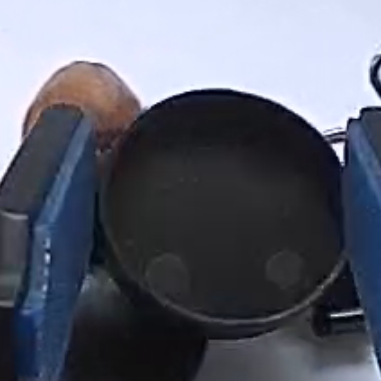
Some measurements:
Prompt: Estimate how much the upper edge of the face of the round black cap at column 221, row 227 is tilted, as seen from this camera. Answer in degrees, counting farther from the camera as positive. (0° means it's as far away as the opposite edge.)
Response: 9

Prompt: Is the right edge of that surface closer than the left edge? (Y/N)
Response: N

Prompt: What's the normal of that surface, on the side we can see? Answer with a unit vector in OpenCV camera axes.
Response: x=0.13, y=-0.17, z=-0.98

